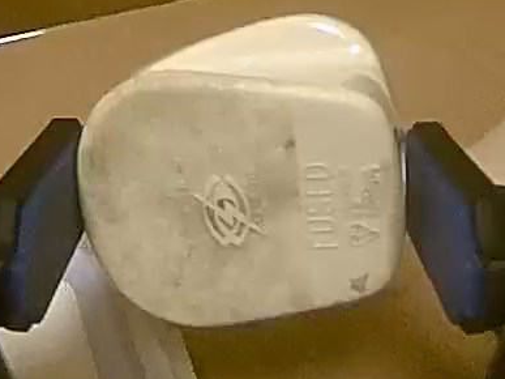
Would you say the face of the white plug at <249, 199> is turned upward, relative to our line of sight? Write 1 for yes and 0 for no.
0
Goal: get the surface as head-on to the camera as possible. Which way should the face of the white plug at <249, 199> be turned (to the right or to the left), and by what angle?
turn it right by 9°
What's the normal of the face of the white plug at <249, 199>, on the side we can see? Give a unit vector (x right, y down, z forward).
x=-0.14, y=0.40, z=-0.91
